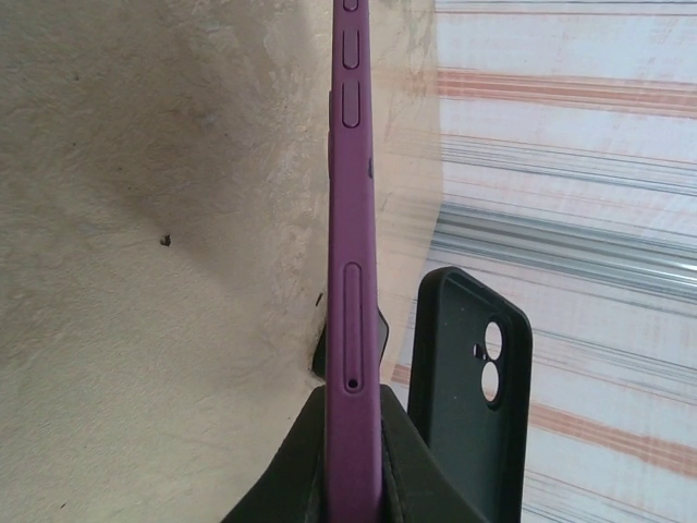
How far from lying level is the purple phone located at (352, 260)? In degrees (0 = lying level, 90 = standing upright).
18 degrees
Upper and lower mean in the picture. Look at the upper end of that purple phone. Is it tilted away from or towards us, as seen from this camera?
away
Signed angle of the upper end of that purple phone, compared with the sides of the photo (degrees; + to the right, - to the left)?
-1
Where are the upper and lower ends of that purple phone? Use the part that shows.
(348, 0) and (354, 522)
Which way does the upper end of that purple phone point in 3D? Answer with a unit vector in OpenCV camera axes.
[-0.01, -0.95, 0.32]
